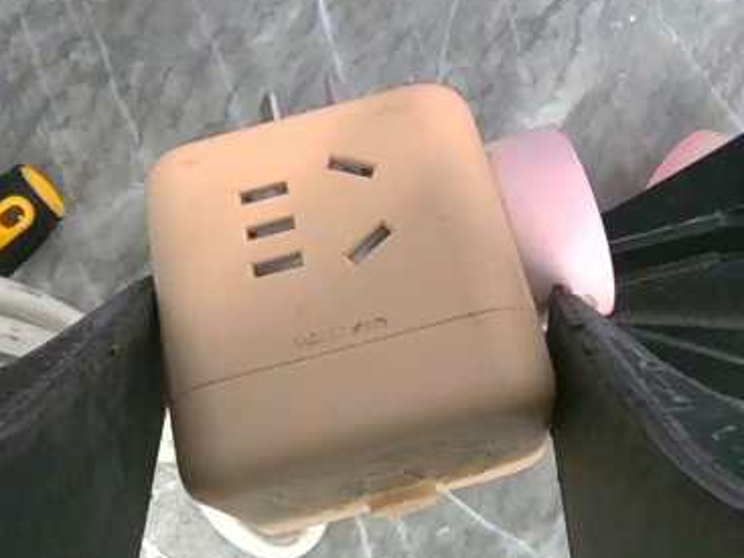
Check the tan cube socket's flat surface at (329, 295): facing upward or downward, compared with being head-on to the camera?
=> Up.
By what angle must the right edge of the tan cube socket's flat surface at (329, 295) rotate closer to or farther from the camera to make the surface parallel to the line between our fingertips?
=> Turn it farther from the camera by 4°.
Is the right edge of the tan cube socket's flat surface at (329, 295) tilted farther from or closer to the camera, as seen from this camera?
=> Closer.
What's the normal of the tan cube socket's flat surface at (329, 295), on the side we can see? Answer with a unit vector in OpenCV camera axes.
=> x=-0.11, y=-0.29, z=-0.95
